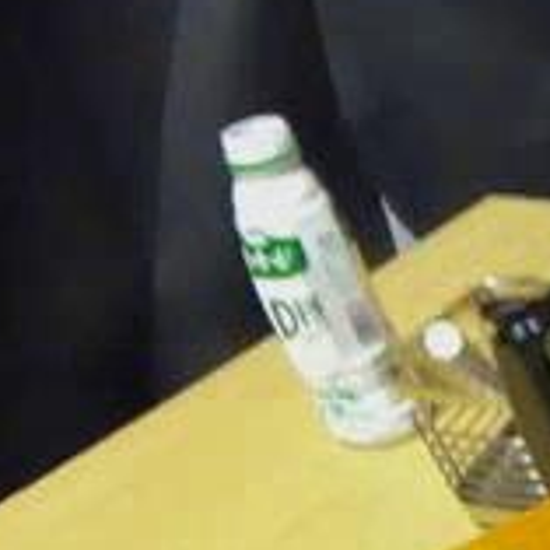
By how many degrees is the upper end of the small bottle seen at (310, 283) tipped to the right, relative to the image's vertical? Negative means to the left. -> -22
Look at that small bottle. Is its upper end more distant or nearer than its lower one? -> nearer
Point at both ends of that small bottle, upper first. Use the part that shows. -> (252, 117) and (382, 445)
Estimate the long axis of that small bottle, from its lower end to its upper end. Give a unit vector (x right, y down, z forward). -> (-0.30, -0.89, -0.34)
